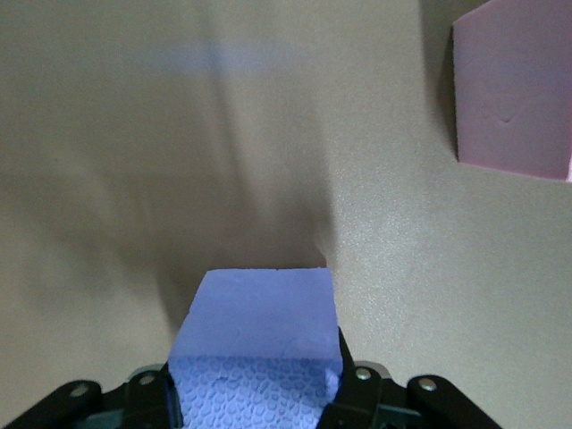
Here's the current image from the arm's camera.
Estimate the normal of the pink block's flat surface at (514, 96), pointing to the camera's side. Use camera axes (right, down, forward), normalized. x=-0.99, y=0.16, z=0.01
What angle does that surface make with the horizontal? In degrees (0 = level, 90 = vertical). 90 degrees
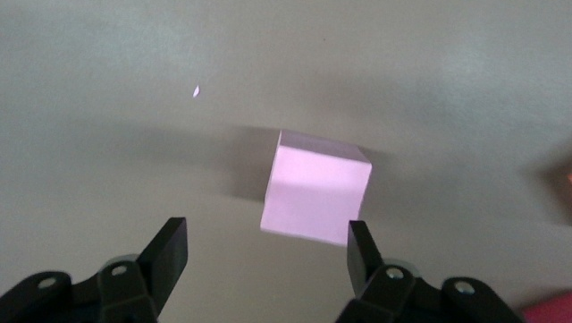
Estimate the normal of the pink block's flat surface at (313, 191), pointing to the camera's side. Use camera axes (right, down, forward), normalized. x=0.01, y=0.28, z=-0.96
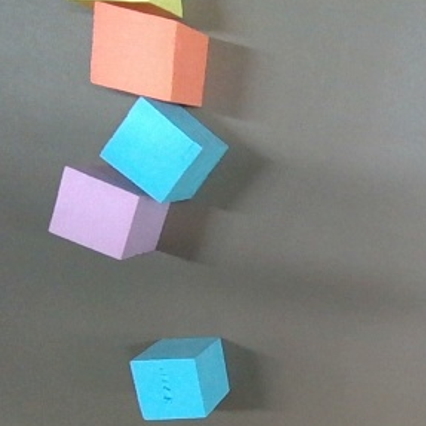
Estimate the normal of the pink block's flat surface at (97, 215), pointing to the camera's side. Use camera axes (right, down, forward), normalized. x=-0.37, y=0.12, z=-0.92
